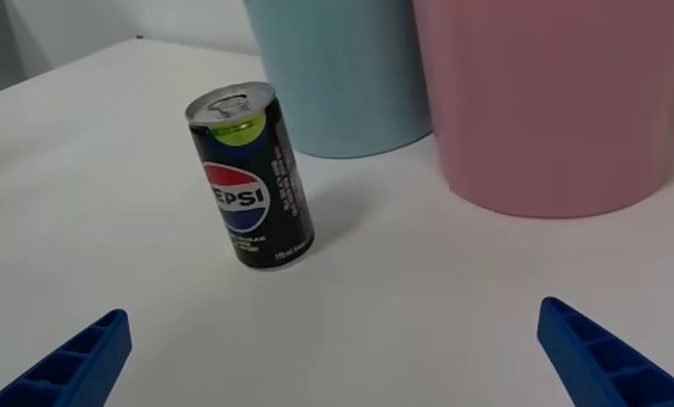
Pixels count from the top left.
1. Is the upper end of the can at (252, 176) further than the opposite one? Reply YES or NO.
NO
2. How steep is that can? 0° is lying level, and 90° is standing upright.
88°
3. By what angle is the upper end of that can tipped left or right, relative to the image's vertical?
17° left
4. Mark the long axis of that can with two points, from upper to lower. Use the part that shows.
(226, 87) and (279, 266)
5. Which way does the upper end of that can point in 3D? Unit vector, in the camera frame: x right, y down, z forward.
x=-0.19, y=-0.83, z=-0.52
